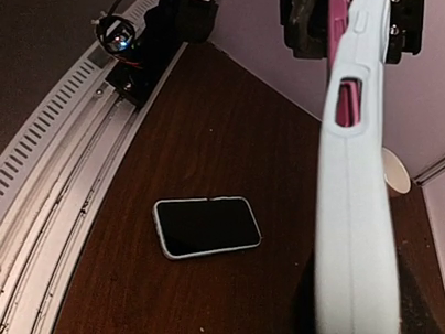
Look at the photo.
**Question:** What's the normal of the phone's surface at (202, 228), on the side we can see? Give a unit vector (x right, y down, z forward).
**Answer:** (0.50, -0.47, -0.73)

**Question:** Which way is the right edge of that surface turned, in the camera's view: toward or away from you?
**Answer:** away

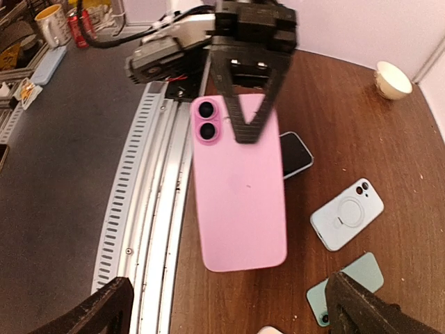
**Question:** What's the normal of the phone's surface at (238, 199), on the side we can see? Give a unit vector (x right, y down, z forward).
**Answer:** (0.02, -0.05, -1.00)

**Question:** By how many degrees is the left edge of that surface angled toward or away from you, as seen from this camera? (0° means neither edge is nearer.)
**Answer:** toward by 5°

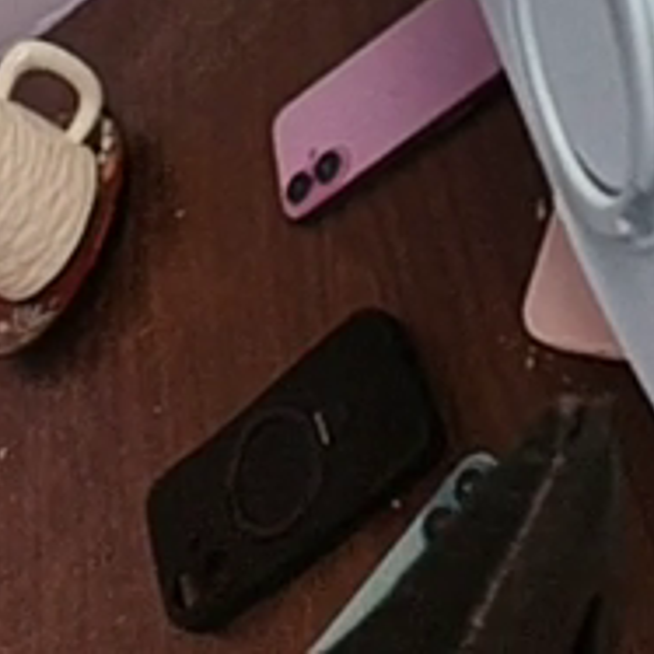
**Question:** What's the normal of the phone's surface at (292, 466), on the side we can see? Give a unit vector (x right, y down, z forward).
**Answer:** (-0.67, -0.35, -0.65)

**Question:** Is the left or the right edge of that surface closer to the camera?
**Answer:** right

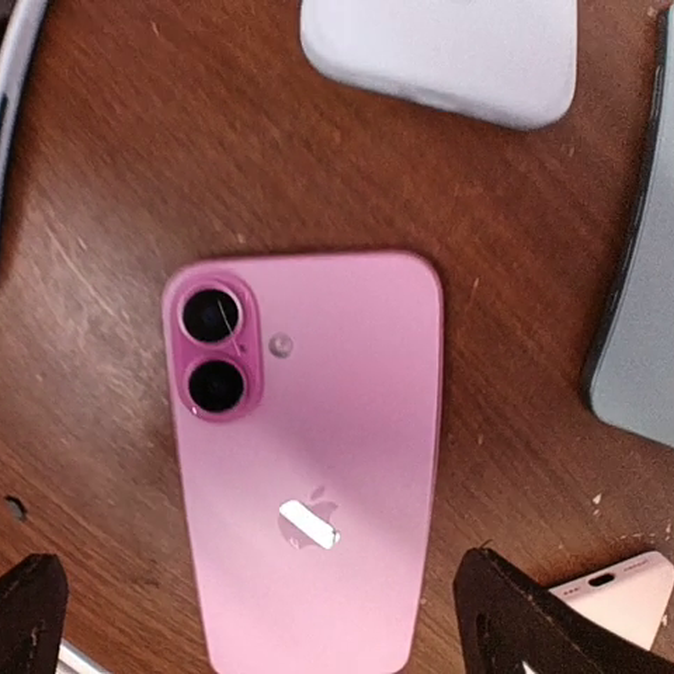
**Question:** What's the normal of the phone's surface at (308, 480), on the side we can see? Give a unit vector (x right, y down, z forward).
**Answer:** (0.07, 0.20, -0.98)

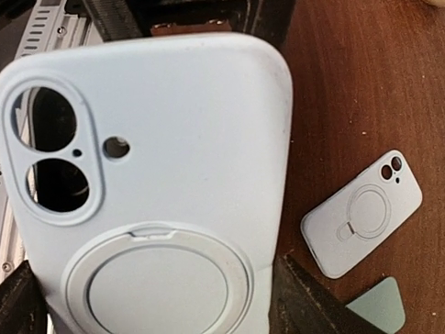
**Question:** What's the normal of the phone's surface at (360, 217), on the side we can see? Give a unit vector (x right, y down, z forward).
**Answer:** (0.13, -0.19, -0.97)

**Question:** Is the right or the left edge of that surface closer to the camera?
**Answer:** left

